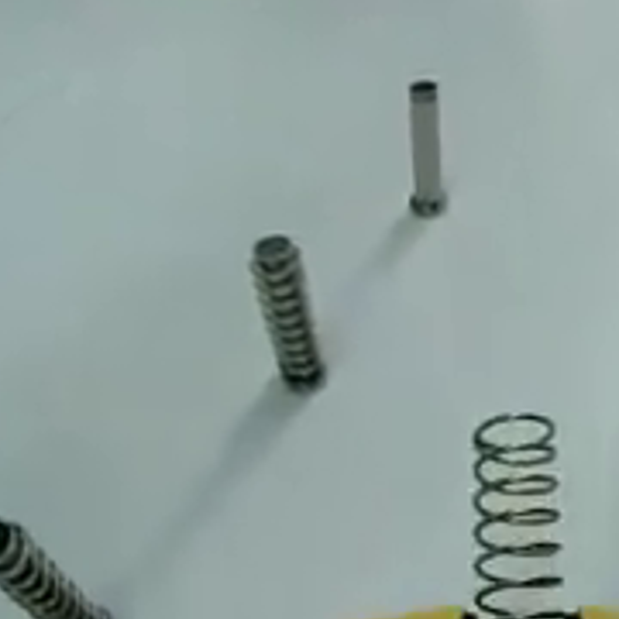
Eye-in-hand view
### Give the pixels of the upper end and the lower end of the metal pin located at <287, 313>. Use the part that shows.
<269, 237> and <307, 389>

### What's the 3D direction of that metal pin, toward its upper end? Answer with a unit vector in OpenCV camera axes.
(-0.16, -0.72, -0.68)

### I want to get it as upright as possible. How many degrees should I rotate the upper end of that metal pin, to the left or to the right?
turn it 1° left

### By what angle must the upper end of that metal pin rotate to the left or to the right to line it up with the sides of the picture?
turn it 14° right

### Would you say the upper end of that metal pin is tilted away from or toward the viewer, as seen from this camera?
toward

